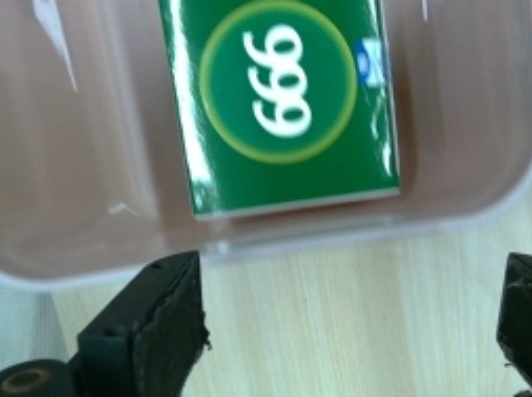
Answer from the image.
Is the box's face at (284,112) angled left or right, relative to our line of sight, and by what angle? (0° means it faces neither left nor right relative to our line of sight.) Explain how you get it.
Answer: Normal (right, down, forward): x=-0.07, y=0.07, z=-0.99
Result: 2° left.
